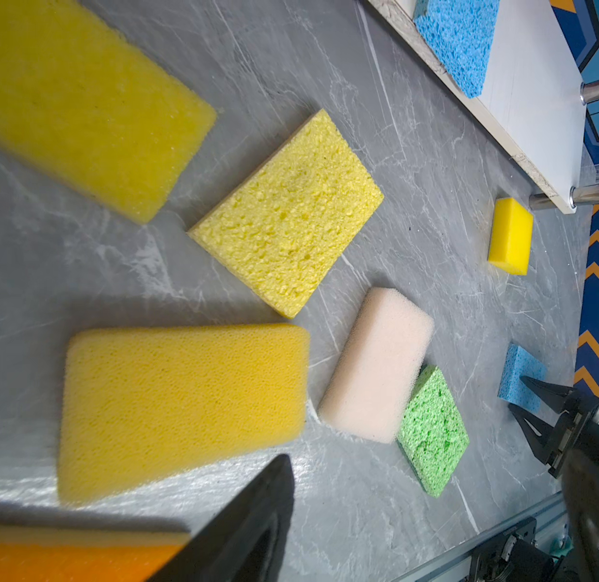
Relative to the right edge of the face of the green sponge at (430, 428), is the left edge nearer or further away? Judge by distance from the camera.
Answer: nearer
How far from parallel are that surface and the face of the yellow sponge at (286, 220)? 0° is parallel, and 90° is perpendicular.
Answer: 0 degrees
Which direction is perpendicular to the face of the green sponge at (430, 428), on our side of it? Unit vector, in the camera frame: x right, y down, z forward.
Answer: [0.44, 0.05, -0.90]
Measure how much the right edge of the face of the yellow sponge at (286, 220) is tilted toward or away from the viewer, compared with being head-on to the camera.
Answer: 25 degrees away
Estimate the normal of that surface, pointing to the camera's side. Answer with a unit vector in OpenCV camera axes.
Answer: [0.45, 0.05, -0.89]
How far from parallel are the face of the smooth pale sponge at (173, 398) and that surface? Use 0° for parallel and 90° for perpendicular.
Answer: 1 degree
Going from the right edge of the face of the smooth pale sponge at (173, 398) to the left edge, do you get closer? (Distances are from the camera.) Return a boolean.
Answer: true
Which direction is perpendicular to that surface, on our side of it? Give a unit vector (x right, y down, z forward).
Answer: [0.45, 0.03, -0.89]
